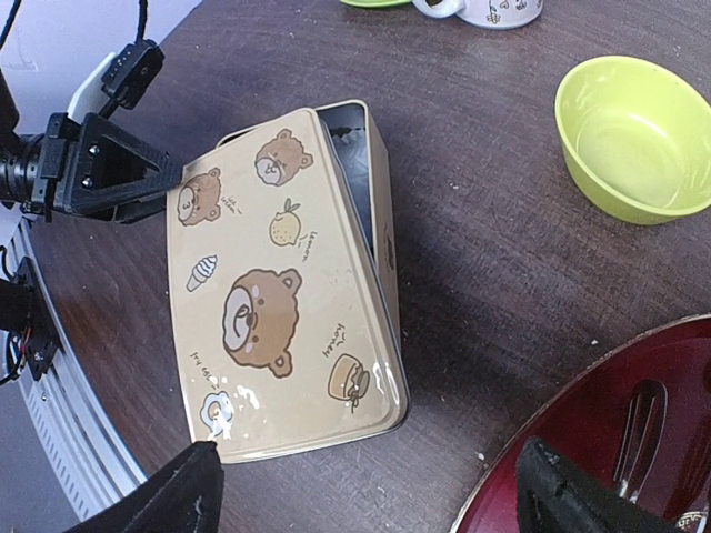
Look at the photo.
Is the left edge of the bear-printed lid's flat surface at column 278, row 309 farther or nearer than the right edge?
Farther
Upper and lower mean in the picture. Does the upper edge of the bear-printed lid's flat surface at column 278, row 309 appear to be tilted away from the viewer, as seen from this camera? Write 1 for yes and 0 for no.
1
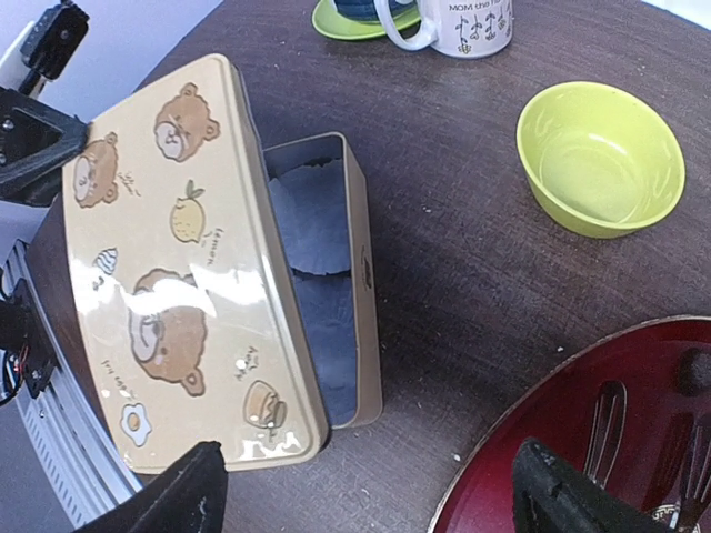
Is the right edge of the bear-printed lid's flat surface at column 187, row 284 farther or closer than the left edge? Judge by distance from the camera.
Closer
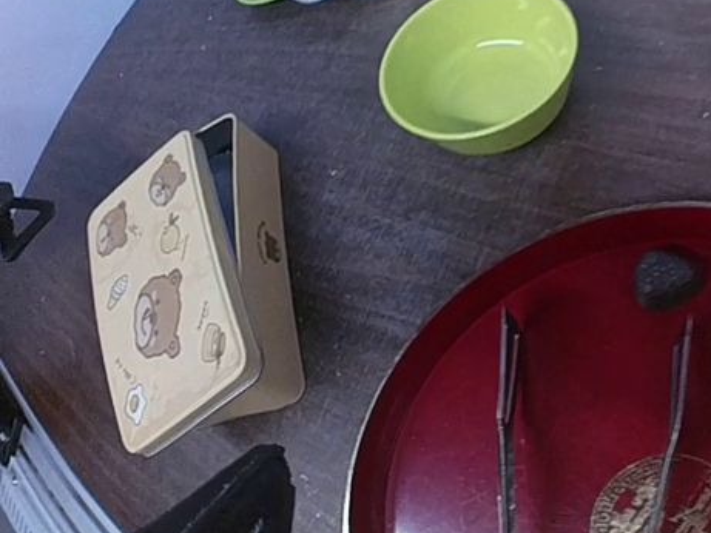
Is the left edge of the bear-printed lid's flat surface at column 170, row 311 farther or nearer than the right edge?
Farther
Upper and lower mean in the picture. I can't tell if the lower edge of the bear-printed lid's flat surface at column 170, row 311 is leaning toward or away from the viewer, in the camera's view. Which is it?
Toward
